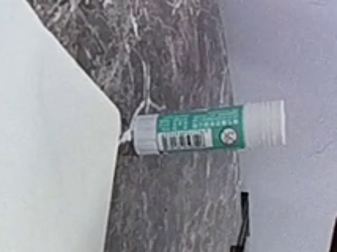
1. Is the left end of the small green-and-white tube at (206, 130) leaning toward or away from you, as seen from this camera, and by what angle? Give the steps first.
Ends: left (126, 137); right (285, 121)
Axis, right to left (right, down, forward): x=-0.97, y=0.07, z=0.23
Result: 10 degrees away
